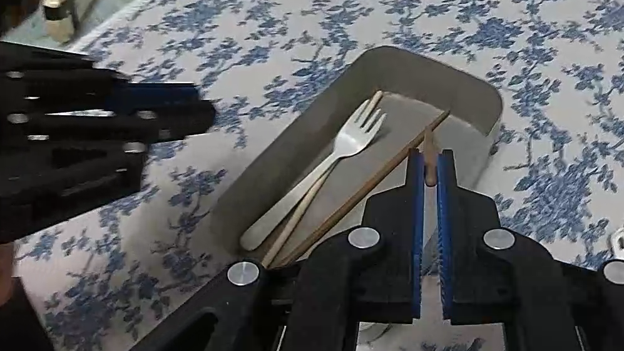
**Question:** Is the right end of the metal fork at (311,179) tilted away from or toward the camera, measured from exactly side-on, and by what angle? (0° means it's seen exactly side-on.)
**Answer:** away by 10 deg

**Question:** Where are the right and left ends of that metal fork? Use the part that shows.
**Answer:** (381,110) and (242,248)

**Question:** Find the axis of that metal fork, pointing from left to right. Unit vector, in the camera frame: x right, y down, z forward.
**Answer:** [0.70, -0.69, 0.18]

